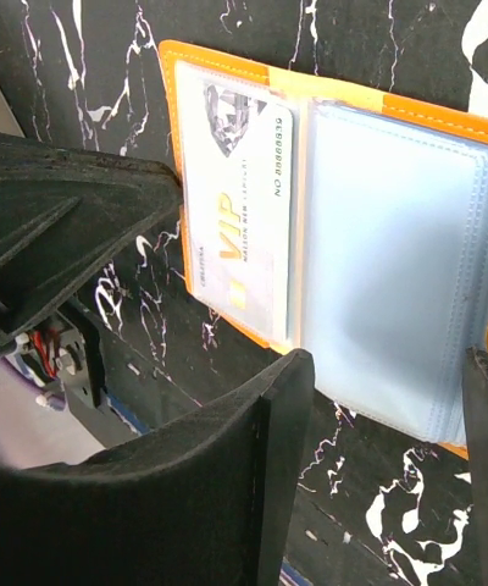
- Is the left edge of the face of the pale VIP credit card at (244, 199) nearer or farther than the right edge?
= Farther
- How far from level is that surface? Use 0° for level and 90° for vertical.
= 2 deg
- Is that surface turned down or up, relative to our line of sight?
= Down
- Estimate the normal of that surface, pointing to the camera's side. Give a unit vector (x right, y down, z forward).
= (-0.79, 0.31, -0.53)
